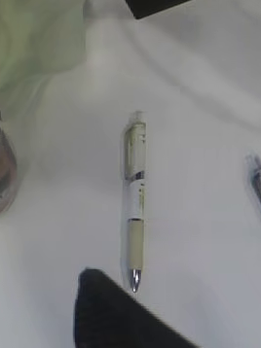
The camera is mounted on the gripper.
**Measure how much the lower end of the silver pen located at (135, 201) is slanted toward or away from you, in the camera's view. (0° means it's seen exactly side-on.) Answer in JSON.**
{"direction": "toward", "degrees": 19}

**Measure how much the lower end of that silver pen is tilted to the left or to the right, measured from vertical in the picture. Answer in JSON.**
{"direction": "none", "degrees": 0}

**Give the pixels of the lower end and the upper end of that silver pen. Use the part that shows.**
(135, 292) and (135, 112)

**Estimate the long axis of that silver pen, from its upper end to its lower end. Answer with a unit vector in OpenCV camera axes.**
x=0.00, y=0.93, z=-0.36

